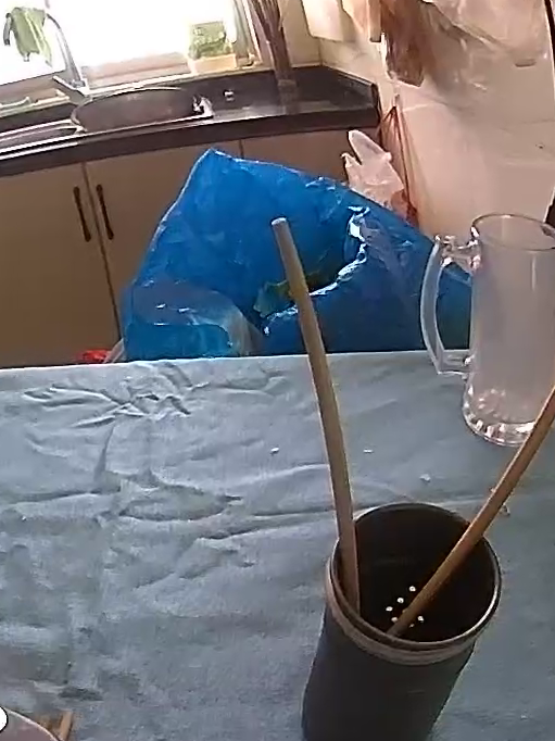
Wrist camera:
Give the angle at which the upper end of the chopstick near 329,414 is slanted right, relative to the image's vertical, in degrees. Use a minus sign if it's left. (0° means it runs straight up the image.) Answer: -11
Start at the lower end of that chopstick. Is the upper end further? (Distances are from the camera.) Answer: No
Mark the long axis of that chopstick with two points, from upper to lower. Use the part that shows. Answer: 277,217 and 353,616
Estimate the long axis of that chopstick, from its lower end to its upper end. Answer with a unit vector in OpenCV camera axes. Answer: (-0.24, -0.88, -0.42)
